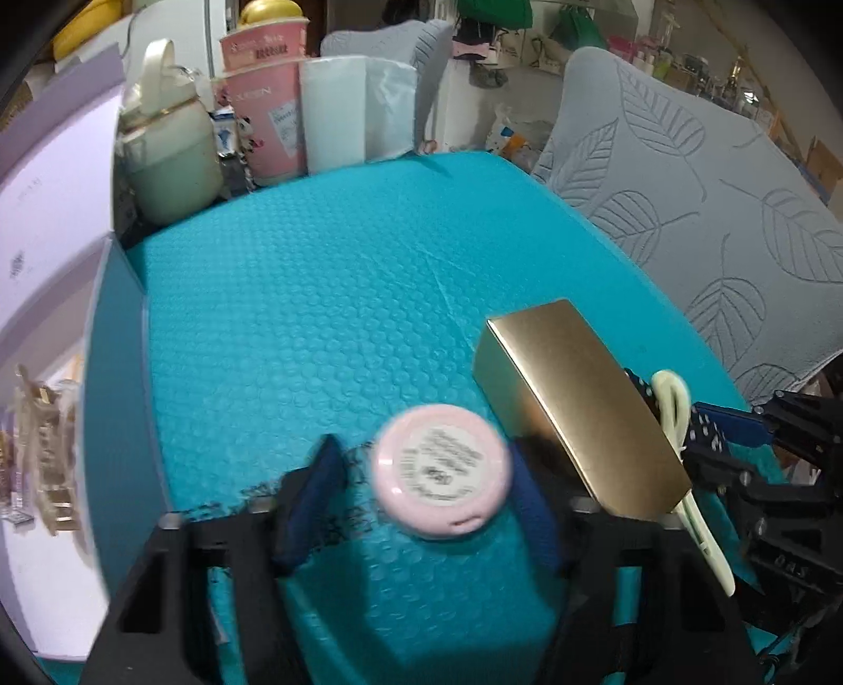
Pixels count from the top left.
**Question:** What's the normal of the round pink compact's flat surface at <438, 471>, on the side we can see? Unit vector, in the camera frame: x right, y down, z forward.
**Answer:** x=0.08, y=-0.67, z=-0.74

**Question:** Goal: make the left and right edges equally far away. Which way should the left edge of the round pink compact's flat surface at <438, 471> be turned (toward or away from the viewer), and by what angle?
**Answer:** Turn it 8 degrees away from the viewer

